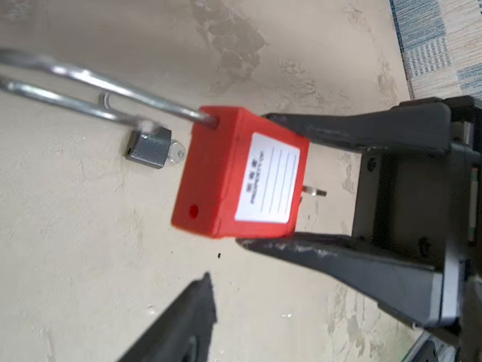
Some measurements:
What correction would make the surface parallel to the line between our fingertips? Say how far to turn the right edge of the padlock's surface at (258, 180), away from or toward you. Turn it toward me by 59 degrees.
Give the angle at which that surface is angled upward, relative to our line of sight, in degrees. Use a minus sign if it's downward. -12
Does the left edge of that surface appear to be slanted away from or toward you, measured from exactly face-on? Toward.
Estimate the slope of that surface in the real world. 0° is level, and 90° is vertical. 16 degrees.
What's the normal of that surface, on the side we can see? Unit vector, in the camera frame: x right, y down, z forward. [0.71, 0.14, -0.69]
